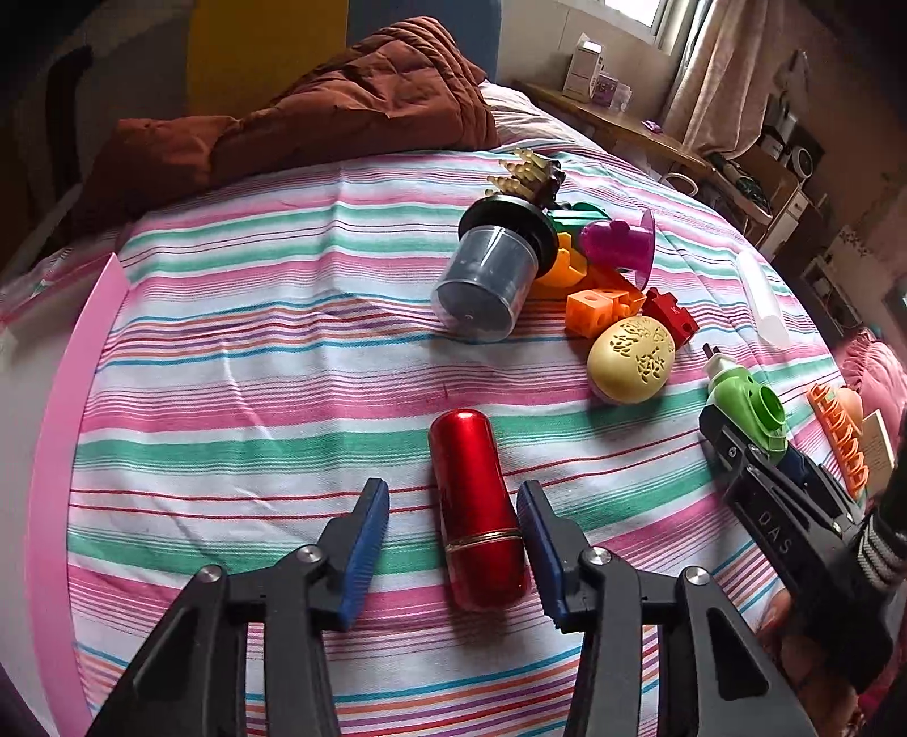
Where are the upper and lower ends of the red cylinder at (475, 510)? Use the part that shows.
(456, 409) and (494, 609)
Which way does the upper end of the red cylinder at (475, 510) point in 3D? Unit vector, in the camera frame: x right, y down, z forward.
x=-0.16, y=-0.78, z=0.61
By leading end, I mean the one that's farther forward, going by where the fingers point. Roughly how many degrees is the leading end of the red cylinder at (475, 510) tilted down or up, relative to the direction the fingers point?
41° up
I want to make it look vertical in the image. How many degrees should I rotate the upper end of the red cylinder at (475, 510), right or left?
turn it 11° right
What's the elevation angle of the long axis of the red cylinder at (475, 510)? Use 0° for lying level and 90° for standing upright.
4°
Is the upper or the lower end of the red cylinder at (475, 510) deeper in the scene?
upper
